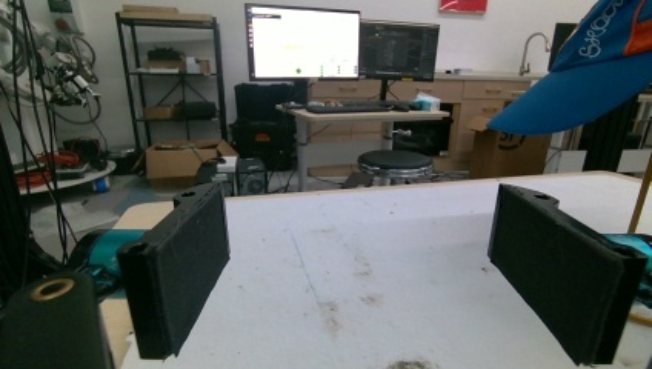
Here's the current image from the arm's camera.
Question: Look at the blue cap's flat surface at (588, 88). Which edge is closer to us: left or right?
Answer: Right.

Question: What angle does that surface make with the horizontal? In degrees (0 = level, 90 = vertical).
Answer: 76 deg.

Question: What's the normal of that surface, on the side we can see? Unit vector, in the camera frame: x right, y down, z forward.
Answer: x=-0.73, y=-0.04, z=-0.68

